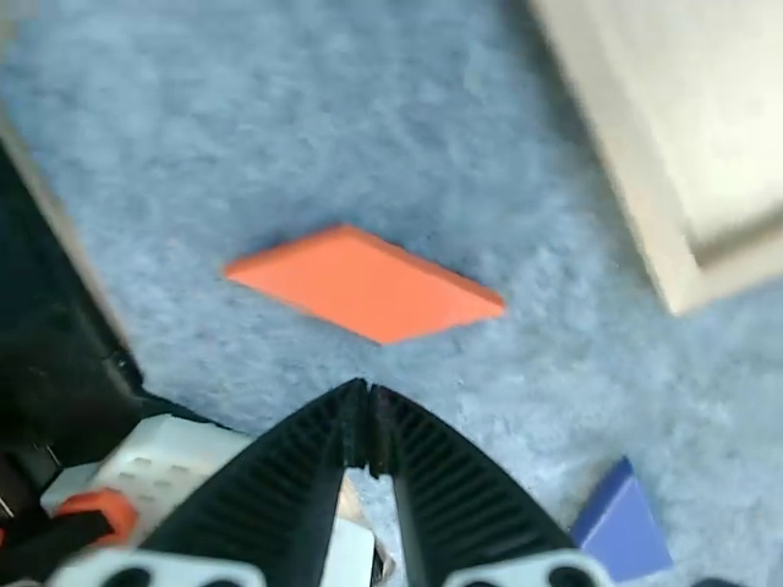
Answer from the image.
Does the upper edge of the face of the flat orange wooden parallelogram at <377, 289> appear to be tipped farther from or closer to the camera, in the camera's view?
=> closer
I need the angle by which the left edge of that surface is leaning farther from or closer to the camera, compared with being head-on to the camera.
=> 6° farther
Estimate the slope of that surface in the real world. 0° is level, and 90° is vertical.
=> 2°
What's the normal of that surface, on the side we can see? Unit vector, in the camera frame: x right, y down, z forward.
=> (-0.07, 0.46, -0.89)
